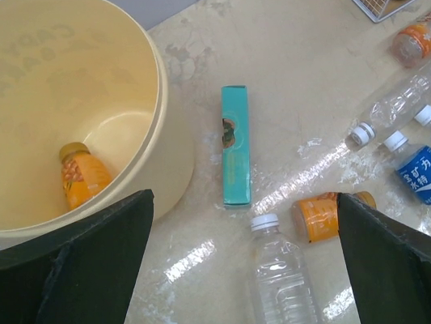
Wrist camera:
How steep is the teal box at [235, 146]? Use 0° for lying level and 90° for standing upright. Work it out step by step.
Ends: lower [236, 207]; upper [234, 86]
Axis, upper to lower (right, down, forward): x=0.00, y=0.97, z=-0.26
Up: x=-0.13, y=-0.25, z=-0.96
Result: 0 degrees.

